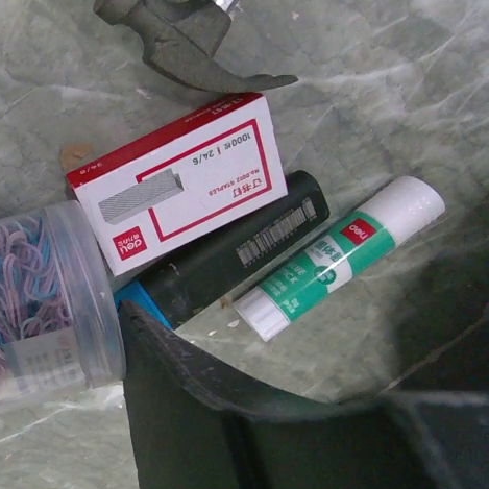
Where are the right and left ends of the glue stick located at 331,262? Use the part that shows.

431,187 and 248,325

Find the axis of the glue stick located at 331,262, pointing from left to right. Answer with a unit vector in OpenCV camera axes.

(0.75, -0.64, 0.13)

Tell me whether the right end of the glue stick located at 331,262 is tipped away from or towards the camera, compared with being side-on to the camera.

away

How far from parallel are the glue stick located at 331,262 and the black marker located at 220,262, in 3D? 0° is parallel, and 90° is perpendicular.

12°

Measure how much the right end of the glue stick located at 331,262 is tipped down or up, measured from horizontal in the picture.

37° up

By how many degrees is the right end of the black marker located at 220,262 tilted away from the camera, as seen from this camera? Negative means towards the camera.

15

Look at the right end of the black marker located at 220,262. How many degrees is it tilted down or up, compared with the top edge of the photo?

31° up

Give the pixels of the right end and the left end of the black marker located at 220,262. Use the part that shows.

328,196 and 126,319

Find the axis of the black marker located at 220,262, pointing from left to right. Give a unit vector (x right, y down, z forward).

(0.80, -0.52, 0.30)

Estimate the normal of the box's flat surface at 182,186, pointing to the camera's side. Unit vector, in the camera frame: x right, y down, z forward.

(0.48, 0.40, -0.78)

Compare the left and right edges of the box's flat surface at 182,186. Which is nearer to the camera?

left

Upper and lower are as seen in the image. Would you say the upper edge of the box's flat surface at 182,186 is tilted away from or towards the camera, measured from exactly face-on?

towards

